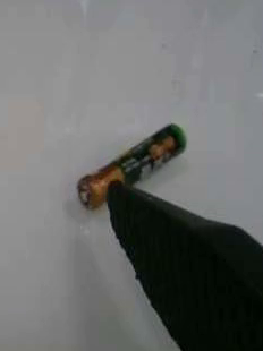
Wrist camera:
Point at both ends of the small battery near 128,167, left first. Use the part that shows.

78,197 and 184,133

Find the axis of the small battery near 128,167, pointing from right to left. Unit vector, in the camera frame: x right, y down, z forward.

x=-0.71, y=0.37, z=-0.60

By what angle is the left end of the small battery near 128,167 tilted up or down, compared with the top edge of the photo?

31 deg down.

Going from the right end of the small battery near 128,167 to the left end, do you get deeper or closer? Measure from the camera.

Closer.

